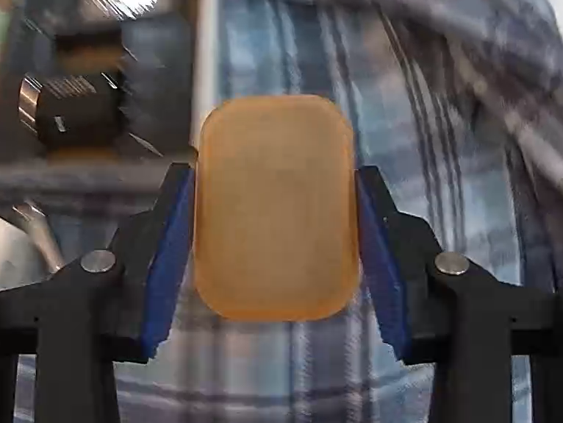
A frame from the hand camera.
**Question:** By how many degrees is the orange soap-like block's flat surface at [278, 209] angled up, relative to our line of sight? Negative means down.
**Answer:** 6

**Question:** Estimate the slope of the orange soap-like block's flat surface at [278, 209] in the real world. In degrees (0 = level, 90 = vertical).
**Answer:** 9 degrees

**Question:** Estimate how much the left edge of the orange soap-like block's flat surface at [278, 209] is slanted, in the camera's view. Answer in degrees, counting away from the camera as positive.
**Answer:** 5

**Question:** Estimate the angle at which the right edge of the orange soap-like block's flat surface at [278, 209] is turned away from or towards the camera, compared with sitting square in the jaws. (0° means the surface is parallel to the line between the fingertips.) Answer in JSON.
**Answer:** {"direction": "towards", "degrees": 6}

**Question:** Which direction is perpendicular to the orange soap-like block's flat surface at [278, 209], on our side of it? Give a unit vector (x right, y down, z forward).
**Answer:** x=-0.08, y=-0.10, z=-0.99

